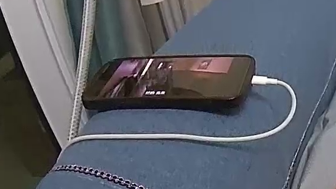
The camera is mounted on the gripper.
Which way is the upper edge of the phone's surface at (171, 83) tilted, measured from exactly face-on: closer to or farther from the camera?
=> farther from the camera
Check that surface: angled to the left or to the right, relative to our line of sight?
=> to the left
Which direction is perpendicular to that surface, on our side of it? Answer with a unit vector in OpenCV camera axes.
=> [-0.20, -0.81, -0.55]
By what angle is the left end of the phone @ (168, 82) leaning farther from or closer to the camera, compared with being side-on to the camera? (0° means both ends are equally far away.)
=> 22° farther from the camera
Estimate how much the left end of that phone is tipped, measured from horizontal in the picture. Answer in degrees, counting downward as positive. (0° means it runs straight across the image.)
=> 1
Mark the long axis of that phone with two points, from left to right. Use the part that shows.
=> (82, 85) and (254, 82)
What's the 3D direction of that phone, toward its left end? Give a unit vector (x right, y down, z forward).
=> [-0.94, -0.01, 0.35]
